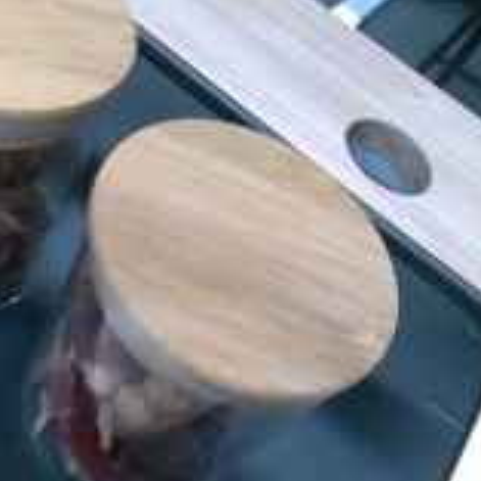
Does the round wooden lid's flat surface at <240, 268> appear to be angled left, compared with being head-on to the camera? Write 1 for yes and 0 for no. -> 0
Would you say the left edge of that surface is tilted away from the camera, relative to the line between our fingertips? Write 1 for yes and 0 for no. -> 0
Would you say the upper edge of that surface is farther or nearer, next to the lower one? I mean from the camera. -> Farther
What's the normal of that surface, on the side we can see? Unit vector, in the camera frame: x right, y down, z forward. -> [0.43, -0.58, -0.69]
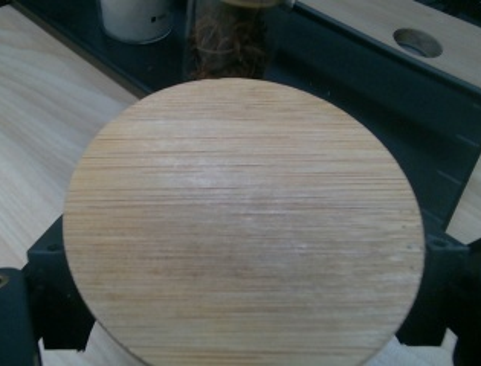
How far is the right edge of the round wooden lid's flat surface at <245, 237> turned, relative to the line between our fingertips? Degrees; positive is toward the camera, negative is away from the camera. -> 0
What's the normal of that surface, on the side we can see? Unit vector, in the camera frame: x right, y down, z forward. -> [0.12, -0.50, -0.86]
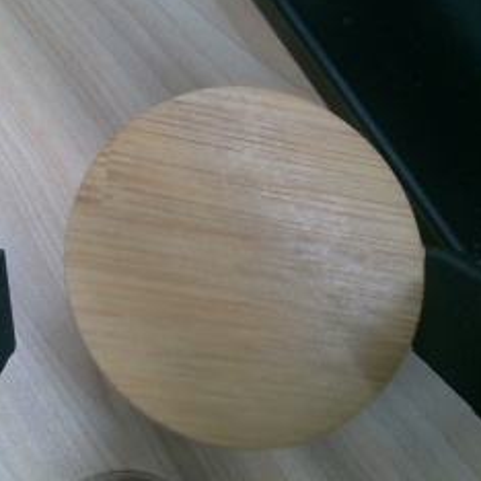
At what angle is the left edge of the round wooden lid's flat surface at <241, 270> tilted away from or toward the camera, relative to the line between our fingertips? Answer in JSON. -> {"direction": "toward", "degrees": 5}
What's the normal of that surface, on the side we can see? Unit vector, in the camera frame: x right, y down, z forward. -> [0.25, -0.18, -0.95]
